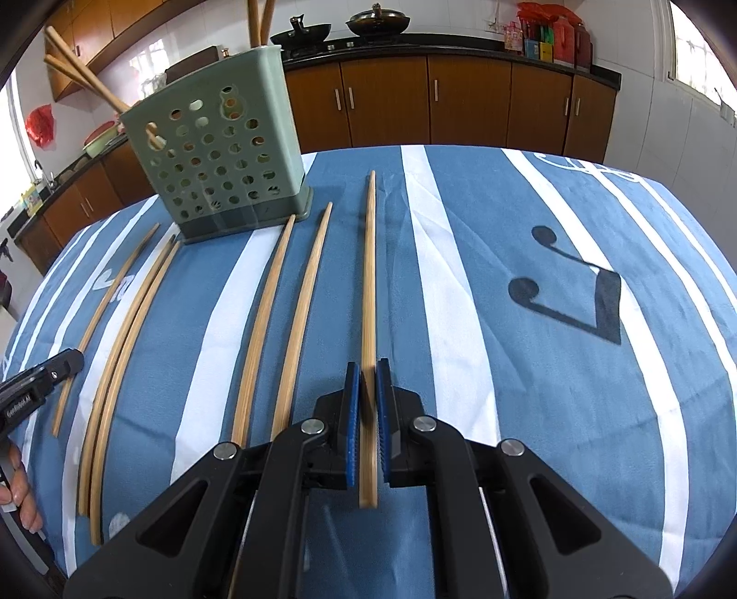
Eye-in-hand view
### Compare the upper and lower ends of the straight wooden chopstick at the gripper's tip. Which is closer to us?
lower

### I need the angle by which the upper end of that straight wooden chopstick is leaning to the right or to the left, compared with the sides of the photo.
1° right

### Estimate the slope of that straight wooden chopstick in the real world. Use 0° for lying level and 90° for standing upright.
0°

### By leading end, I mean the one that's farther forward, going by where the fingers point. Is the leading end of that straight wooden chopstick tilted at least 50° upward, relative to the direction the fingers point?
no

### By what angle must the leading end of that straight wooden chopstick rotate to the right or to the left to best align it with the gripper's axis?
turn it 1° left

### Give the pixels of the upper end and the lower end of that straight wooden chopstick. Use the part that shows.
370,170 and 367,508

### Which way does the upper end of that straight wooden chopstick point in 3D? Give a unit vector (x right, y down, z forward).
[0.01, -0.77, 0.64]

